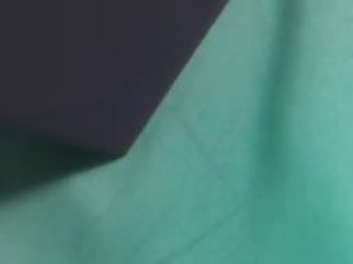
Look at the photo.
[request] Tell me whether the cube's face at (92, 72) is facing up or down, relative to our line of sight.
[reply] Down.
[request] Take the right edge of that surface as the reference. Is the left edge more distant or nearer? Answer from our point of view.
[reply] Nearer.
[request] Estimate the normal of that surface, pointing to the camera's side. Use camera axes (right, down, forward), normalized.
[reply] (0.73, 0.56, -0.40)
